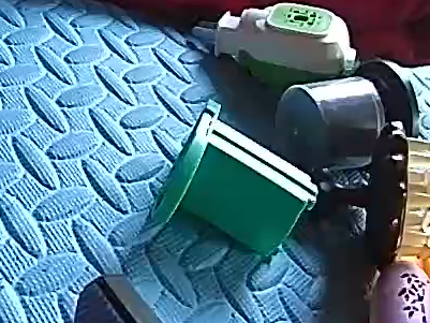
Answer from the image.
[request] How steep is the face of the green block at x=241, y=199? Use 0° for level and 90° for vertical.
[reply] 82 degrees.
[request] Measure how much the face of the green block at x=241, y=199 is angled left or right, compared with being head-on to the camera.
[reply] Left by 11 degrees.
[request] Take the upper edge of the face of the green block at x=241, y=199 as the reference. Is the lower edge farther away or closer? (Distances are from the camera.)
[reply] Farther away.
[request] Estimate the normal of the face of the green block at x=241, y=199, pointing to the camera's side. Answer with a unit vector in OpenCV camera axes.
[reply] x=-0.19, y=0.44, z=-0.88
